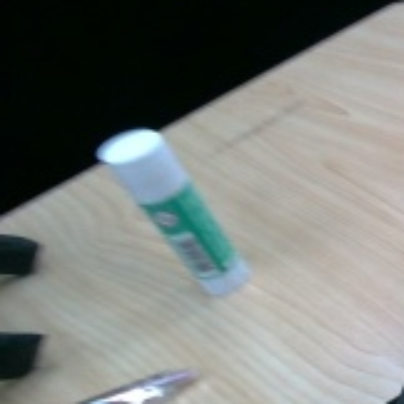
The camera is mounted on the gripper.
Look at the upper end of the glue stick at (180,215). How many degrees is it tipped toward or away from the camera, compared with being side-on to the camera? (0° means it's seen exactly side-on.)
Toward by 32 degrees
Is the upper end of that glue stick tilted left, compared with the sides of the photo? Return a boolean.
True
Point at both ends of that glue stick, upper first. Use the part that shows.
(123,133) and (233,290)
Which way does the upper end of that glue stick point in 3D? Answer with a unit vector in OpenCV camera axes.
(-0.41, -0.75, -0.52)
